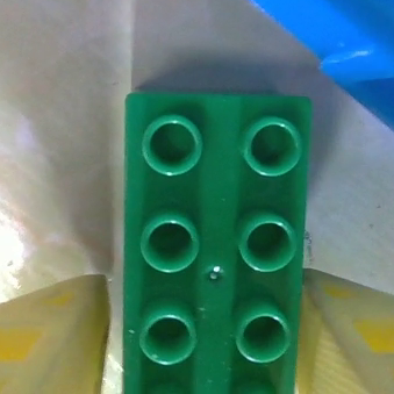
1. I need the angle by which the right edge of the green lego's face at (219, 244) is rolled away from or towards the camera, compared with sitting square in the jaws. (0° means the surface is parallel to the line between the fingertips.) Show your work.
Normal (right, down, forward): [0.07, 0.25, -0.97]
Line between the fingertips: [1.00, -0.02, 0.00]
Result: Away by 3°
